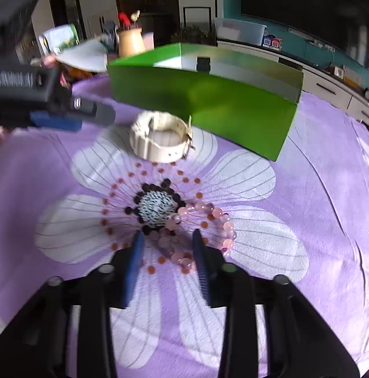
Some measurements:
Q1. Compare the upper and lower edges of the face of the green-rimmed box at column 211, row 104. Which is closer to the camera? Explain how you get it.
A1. Normal (right, down, forward): x=-0.57, y=0.67, z=-0.47
Result: Upper

